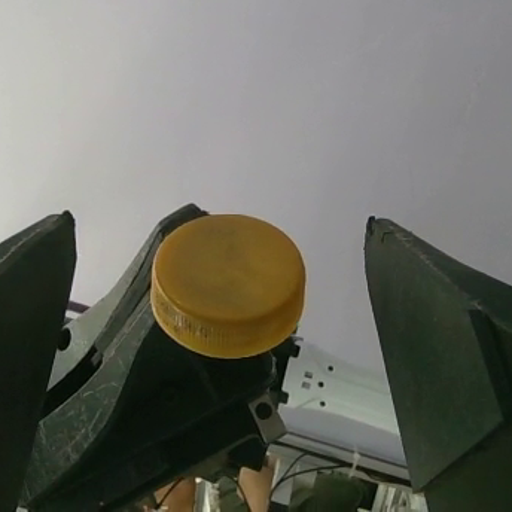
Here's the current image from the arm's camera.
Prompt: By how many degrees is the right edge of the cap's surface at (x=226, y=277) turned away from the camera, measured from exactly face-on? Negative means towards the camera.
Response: -3

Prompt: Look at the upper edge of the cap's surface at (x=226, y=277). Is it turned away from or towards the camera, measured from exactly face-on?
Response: Away

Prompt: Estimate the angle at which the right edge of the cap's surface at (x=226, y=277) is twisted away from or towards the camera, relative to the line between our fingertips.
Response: Towards by 2°

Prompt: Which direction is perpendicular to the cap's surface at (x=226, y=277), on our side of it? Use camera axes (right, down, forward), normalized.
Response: (0.00, -0.58, -0.82)

